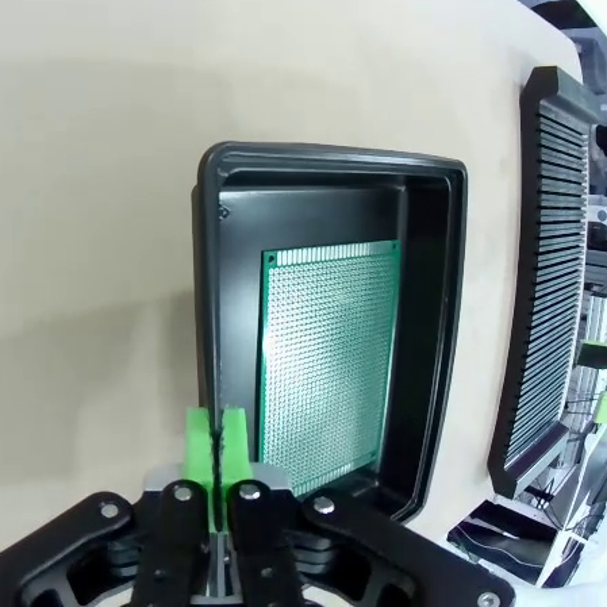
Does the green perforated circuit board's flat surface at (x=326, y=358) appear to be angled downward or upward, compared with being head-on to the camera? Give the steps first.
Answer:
Normal (right, down, forward): x=0.59, y=0.24, z=-0.77
Result: down
